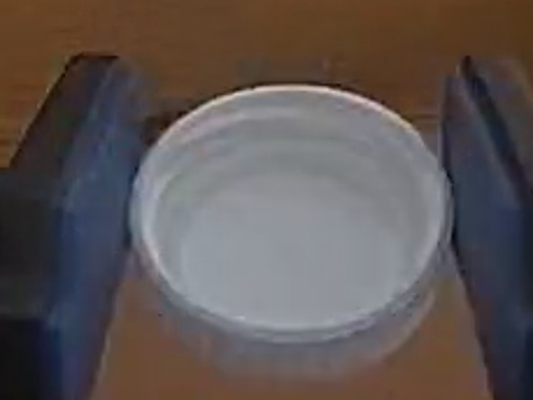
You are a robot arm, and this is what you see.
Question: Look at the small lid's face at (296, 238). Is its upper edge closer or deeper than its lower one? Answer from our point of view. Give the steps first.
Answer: Normal (right, down, forward): (-0.05, -0.36, -0.93)
Result: deeper

